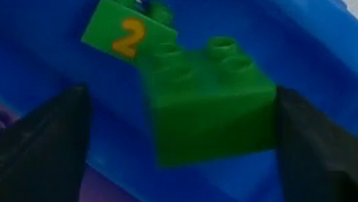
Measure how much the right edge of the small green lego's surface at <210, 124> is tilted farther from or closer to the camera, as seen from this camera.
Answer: 3 degrees farther
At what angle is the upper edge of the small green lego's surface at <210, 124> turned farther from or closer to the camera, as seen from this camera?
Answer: 28 degrees closer
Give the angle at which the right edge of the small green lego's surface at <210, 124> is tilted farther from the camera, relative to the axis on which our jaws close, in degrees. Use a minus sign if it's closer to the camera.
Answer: 2
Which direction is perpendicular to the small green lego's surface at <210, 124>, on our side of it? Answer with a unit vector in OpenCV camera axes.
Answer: (0.00, 0.43, -0.90)
